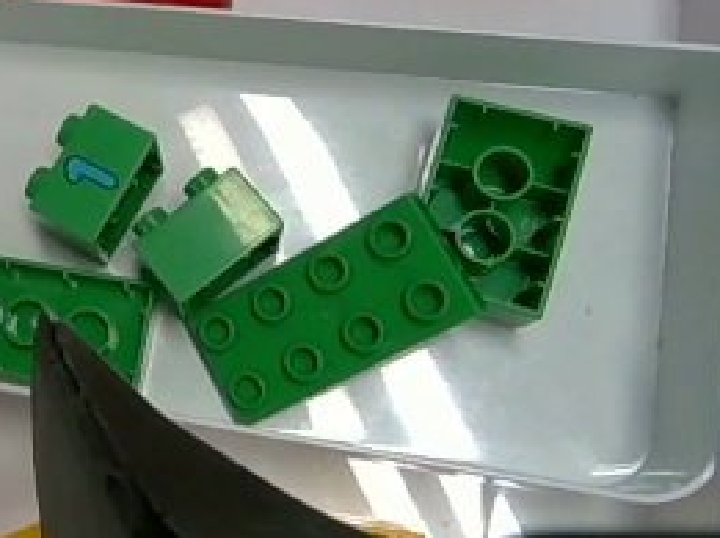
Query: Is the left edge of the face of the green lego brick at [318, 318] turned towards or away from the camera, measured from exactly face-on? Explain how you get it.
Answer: Normal (right, down, forward): (-0.24, 0.03, -0.97)
Result: Away.
